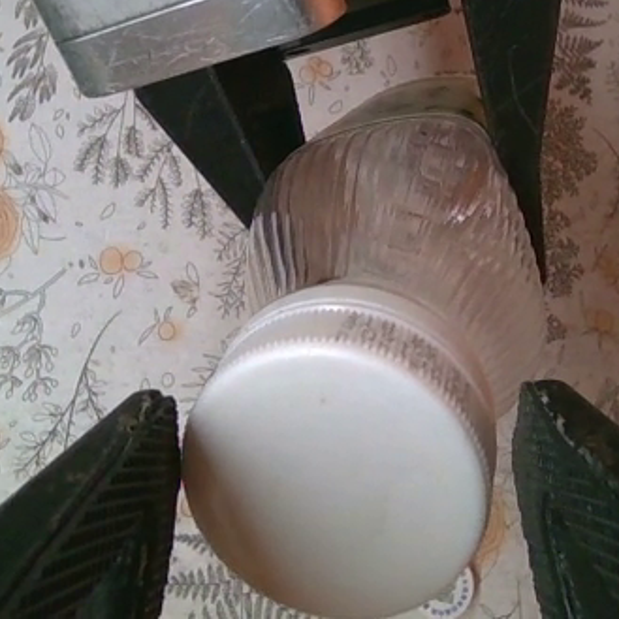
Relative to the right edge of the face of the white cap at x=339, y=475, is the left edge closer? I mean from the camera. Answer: no
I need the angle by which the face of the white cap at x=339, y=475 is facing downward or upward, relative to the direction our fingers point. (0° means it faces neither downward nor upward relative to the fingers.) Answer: 14 degrees upward
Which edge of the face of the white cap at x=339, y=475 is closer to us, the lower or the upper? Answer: the upper edge
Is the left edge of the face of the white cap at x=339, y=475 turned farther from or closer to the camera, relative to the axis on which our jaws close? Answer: farther from the camera
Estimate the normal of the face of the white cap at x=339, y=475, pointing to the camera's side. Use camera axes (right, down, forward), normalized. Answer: (-0.21, 0.38, -0.90)
